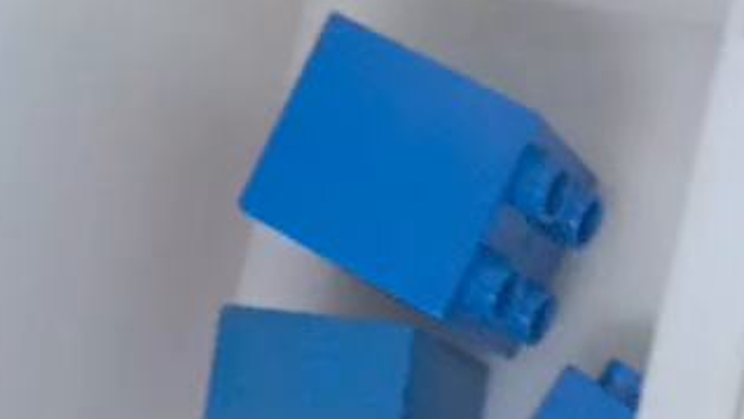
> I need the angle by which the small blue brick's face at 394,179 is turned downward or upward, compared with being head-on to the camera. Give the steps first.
Normal (right, down, forward): x=-0.37, y=-0.25, z=-0.90
Result: Up by 16°.
